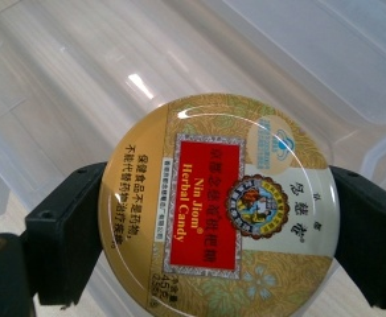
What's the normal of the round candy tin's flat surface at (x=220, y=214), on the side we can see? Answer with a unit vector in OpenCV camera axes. x=0.01, y=-0.26, z=-0.97
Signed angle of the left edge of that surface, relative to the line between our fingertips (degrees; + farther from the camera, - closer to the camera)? 2
